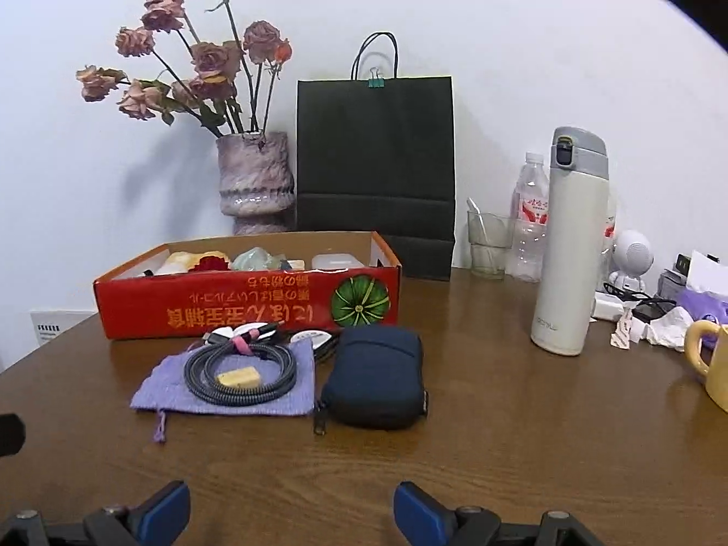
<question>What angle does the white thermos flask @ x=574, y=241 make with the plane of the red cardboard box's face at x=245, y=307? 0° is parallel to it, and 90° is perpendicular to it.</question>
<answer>2 deg</answer>
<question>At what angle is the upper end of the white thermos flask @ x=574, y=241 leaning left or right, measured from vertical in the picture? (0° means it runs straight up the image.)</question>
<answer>7 deg right</answer>
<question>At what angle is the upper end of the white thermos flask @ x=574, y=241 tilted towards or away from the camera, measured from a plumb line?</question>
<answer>0 deg</answer>
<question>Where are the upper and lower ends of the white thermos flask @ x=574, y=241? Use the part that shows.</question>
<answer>x=581, y=129 and x=553, y=352</answer>
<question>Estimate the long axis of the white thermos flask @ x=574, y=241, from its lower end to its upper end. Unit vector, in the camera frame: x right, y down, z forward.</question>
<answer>x=0.02, y=-0.96, z=-0.26</answer>
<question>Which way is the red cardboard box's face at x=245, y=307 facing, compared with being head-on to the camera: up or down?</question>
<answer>down</answer>
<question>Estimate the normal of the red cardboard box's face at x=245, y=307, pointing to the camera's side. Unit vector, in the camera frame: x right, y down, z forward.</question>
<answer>x=0.07, y=0.29, z=-0.95</answer>
